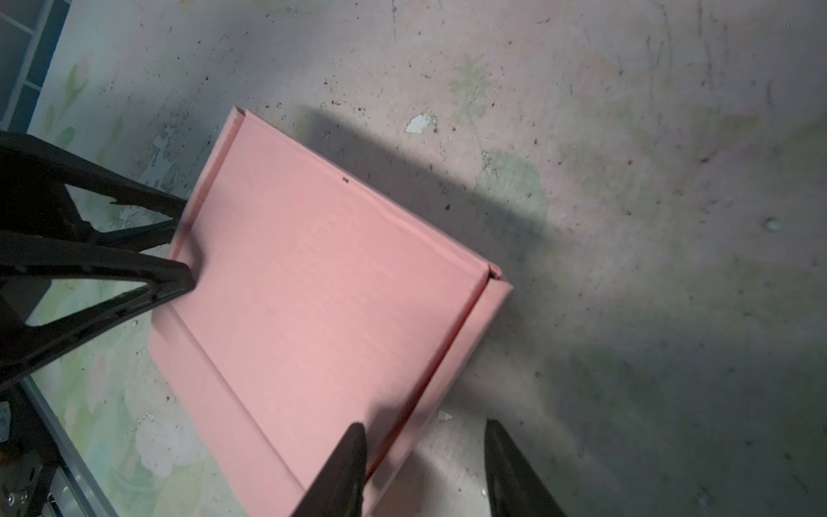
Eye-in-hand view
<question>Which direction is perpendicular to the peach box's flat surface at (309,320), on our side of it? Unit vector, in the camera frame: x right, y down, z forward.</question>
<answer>(-0.41, -0.16, -0.90)</answer>
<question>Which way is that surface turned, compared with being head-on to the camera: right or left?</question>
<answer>left</answer>
